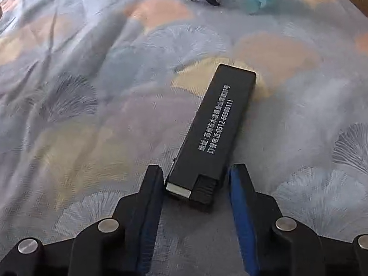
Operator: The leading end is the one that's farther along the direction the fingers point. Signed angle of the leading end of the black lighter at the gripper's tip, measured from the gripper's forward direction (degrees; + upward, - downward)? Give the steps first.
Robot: Ends: upper (237, 65); lower (187, 204)
Axis, lower to upper (right, down, forward): [0.35, -0.84, 0.41]
Fingers: [0.03, -0.37, 0.93]
Result: 41
